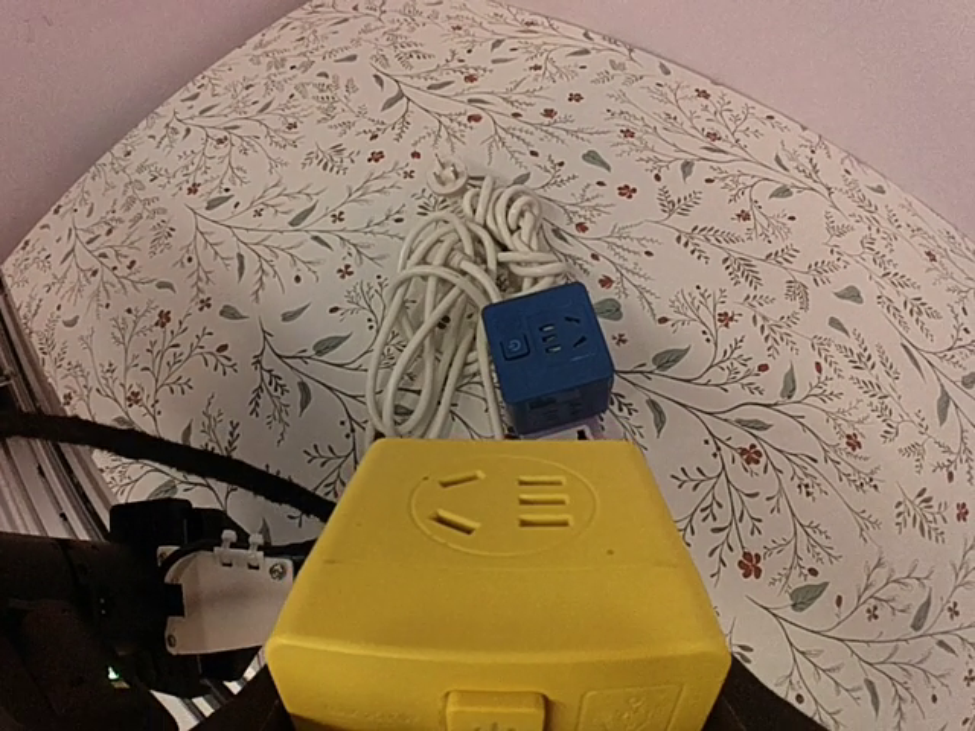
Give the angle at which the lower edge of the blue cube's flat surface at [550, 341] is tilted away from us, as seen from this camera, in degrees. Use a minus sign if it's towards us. -25
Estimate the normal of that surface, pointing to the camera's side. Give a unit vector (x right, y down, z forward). x=-0.16, y=-0.38, z=-0.91
